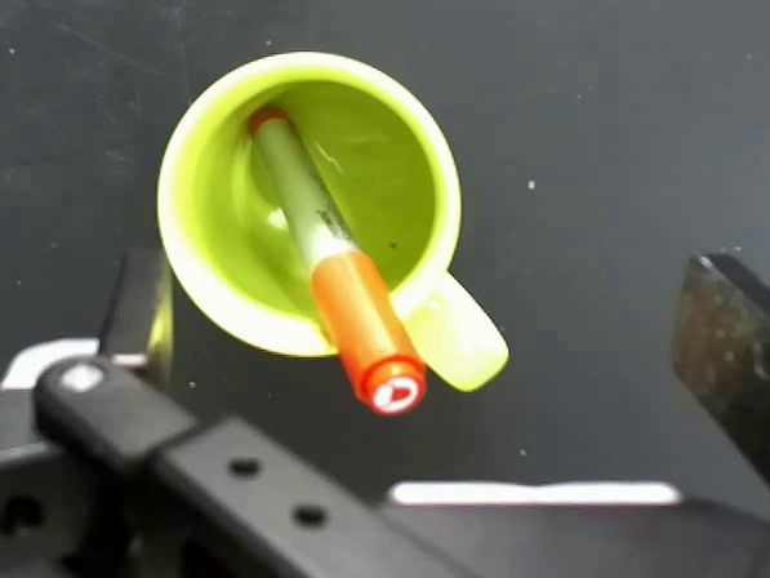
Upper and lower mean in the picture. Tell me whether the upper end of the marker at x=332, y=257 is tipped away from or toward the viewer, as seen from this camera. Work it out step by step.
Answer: Ends: upper x=264, y=107; lower x=403, y=412
Axis, lower to upper (right, down, forward): [-0.31, -0.63, 0.71]
Result: away from the viewer
